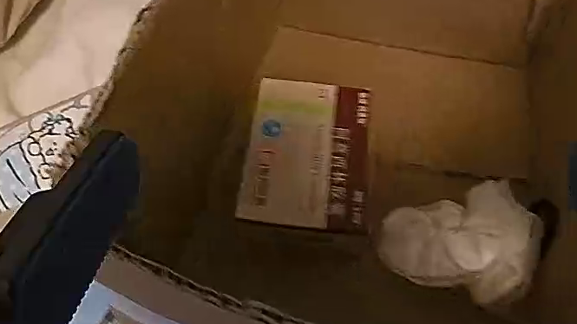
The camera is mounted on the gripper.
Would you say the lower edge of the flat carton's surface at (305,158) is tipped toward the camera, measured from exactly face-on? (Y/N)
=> Y
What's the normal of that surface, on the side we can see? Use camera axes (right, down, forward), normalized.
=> [0.01, -0.51, -0.86]
